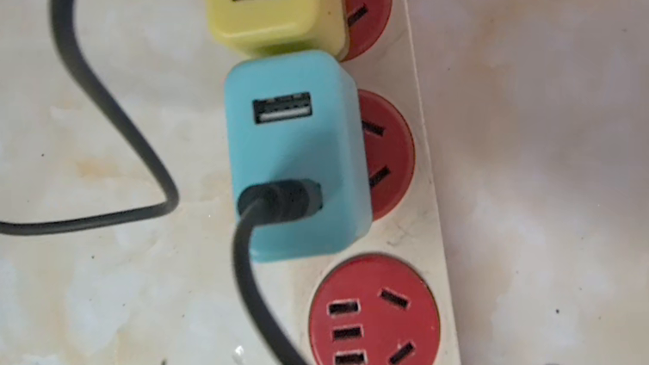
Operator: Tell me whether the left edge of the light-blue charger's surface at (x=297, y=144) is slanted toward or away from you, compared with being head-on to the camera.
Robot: Away.
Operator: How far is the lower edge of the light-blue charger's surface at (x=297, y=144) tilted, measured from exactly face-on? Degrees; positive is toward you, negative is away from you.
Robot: 5
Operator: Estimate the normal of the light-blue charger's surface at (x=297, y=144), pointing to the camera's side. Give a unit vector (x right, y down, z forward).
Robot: x=-0.16, y=-0.02, z=-0.99
